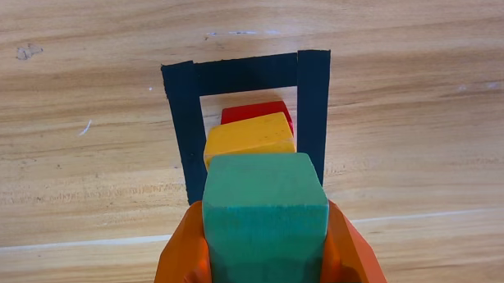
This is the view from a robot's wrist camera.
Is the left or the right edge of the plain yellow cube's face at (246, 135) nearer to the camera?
Right.
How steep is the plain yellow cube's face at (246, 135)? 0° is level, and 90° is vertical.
85°.
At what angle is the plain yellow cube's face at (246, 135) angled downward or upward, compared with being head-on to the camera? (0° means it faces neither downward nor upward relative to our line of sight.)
Up by 63°.
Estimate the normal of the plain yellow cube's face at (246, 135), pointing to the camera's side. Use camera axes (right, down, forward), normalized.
[-0.20, -0.86, -0.47]
